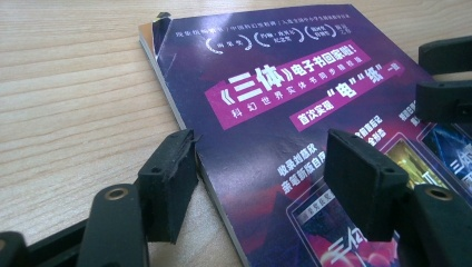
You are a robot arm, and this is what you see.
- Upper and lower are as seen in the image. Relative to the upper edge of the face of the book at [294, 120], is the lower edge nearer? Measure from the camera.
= Yes
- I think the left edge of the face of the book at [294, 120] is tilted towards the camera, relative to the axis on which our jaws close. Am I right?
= Yes
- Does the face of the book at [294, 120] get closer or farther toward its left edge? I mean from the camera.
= Closer
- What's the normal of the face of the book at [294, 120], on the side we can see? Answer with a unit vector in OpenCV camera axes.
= [0.22, -0.52, -0.83]
